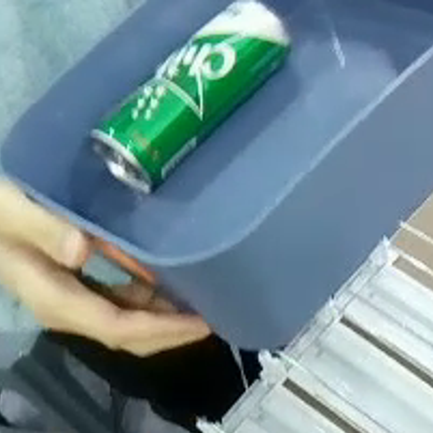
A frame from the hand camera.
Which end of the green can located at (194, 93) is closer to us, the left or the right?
the left end
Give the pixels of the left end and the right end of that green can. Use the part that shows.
(111, 172) and (279, 19)
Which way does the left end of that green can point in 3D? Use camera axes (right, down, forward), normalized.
x=-0.66, y=0.70, z=-0.26
